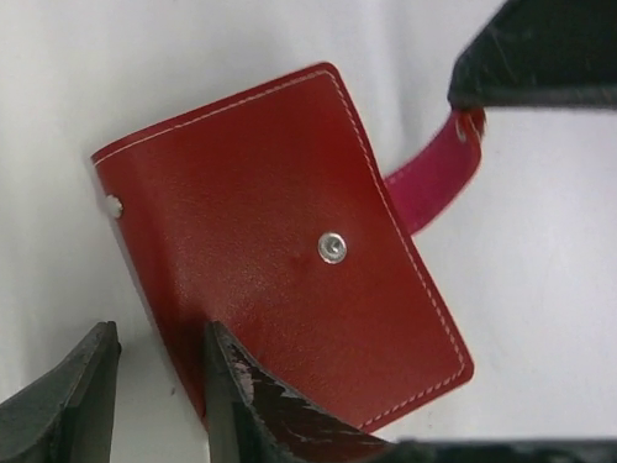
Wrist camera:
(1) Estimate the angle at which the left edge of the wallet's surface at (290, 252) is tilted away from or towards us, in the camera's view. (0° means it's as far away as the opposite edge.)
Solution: 21° towards
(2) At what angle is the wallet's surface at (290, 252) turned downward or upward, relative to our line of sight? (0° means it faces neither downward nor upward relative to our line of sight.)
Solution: 5° up
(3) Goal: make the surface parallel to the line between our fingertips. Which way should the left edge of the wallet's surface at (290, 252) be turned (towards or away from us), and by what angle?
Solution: turn it 7° away from us
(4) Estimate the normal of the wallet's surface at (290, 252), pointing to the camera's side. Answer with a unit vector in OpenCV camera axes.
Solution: (0.38, -0.12, -0.92)
